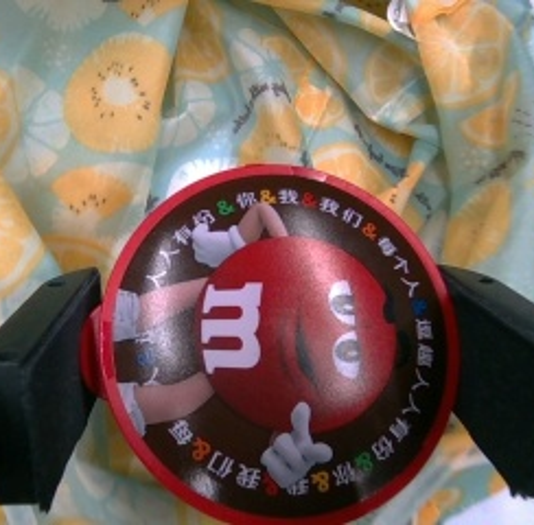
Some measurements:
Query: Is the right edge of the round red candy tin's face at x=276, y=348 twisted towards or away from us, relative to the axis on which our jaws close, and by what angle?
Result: 3 degrees away from us
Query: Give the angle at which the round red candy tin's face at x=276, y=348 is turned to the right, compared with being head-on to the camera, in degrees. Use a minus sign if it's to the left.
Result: 10
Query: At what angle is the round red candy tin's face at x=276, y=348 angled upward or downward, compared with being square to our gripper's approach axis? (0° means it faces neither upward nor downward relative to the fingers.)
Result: 27 degrees upward
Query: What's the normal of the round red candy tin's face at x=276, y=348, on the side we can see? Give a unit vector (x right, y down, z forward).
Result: (0.15, -0.16, -0.98)
